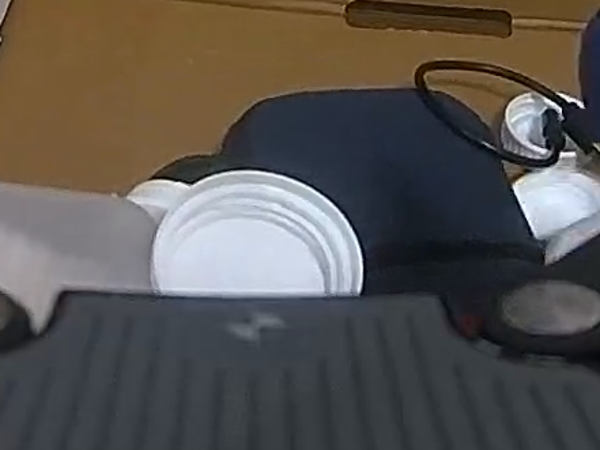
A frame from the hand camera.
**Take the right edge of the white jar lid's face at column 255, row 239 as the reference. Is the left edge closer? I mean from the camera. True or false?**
true

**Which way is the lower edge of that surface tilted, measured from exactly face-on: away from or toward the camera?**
toward

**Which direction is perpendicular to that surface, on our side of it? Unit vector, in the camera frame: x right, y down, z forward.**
[0.17, -0.52, -0.84]

